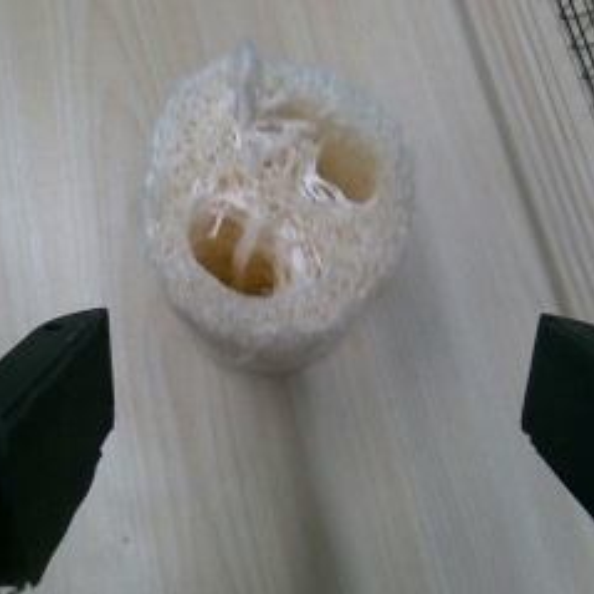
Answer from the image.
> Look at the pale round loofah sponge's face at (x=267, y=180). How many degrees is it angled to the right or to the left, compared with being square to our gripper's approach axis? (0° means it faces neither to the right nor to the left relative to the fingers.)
4 degrees to the right
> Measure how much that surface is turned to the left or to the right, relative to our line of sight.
5 degrees to the right
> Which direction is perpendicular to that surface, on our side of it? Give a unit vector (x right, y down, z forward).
[0.14, -0.02, -0.99]
